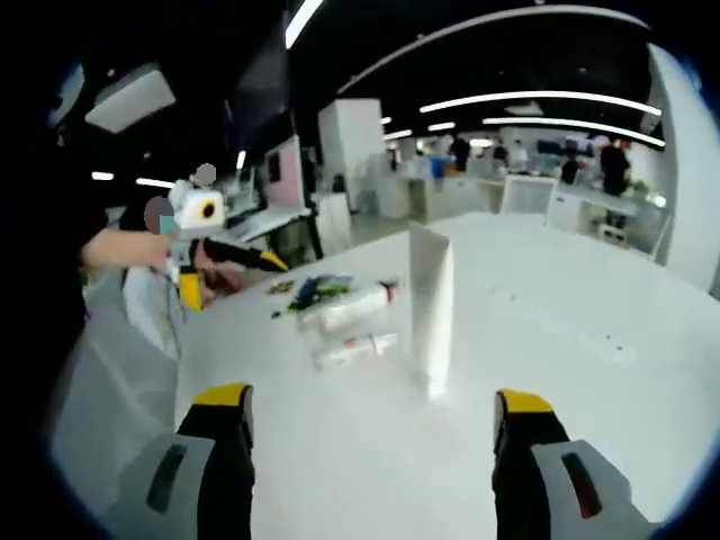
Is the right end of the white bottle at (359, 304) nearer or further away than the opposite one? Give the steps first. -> Ends: right (399, 286); left (319, 322)
Axis, left to right (right, down, forward): (0.85, -0.32, 0.41)
Result: further away
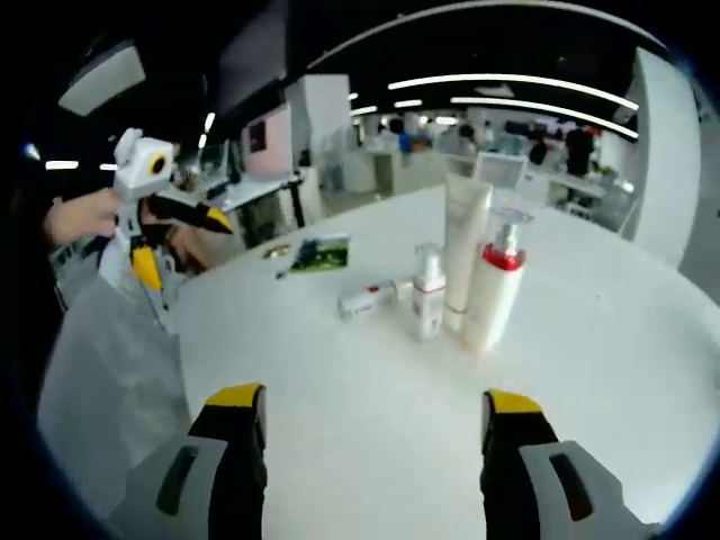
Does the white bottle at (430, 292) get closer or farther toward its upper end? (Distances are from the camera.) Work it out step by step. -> Ends: upper (430, 243); lower (428, 340)
Axis, lower to upper (right, down, forward): (-0.13, -0.89, -0.44)
Result: closer
